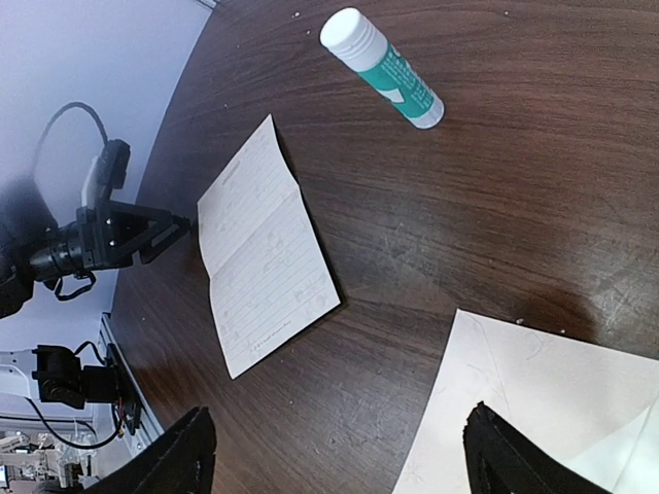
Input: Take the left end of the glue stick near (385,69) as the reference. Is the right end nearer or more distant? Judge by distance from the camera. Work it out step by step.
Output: Ends: right (436,123); left (329,19)
Axis, left to right (right, down, forward): [0.66, 0.20, 0.73]
Result: More distant.
